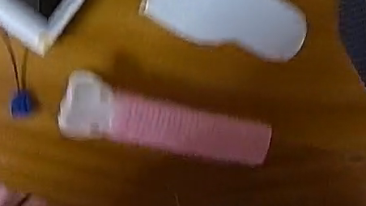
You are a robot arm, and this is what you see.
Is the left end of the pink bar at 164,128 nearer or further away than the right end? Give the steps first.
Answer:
Ends: left 61,100; right 269,146
Axis, right to left (right, down, forward): x=-0.93, y=-0.23, z=-0.29
Result: nearer
